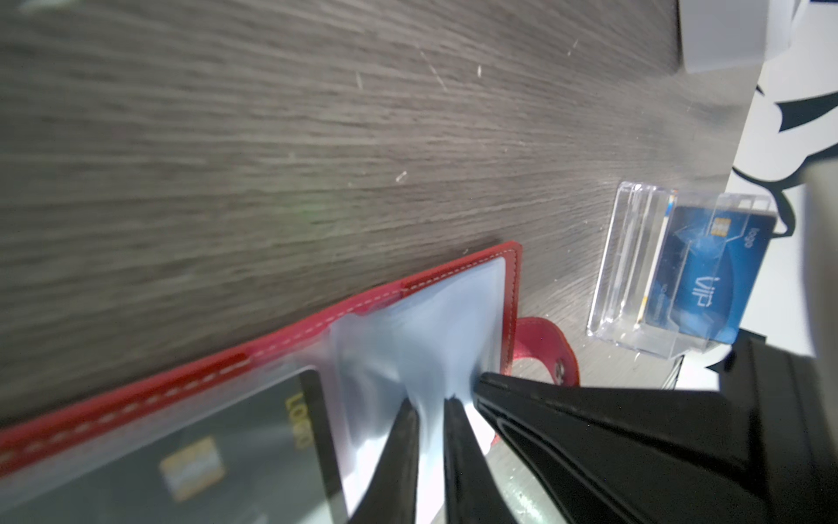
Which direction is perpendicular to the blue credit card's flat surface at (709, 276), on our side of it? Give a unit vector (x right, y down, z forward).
[-0.42, 0.23, -0.88]
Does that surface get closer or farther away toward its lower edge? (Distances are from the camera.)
farther away
